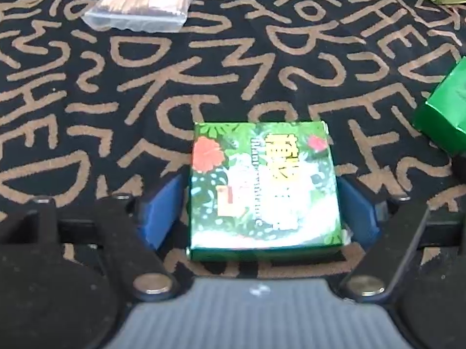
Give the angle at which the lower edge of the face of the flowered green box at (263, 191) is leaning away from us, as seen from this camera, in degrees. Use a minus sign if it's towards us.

-22

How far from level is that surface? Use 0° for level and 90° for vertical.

3 deg

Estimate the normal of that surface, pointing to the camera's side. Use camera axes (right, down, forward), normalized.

(-0.02, -0.41, -0.91)

